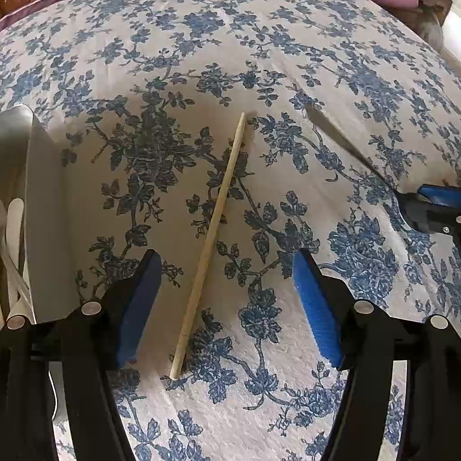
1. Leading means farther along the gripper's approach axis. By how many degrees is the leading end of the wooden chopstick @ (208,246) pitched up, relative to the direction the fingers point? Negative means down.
48
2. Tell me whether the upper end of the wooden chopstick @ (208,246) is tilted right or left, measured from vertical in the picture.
Right.
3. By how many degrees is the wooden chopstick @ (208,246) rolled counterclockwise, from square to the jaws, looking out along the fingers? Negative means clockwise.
-18
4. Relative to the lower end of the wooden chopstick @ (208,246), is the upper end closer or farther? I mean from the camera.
Farther.
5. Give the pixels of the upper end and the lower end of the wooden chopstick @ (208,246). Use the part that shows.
(245,112) and (172,379)
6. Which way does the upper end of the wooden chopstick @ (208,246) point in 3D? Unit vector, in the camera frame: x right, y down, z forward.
(0.23, -0.93, 0.30)
